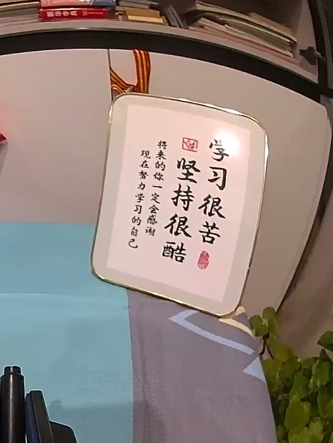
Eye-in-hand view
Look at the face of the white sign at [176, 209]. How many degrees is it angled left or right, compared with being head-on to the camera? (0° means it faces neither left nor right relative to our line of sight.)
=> left by 2°
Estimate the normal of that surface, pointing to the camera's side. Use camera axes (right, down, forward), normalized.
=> x=-0.06, y=-0.02, z=-1.00
